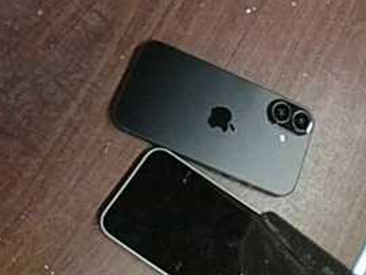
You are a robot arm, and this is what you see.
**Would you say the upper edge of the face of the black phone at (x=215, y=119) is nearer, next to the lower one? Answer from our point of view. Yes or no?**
No

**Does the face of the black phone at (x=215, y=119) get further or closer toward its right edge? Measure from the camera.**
Further

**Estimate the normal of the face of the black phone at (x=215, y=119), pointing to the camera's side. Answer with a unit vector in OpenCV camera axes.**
[0.22, -0.15, -0.96]

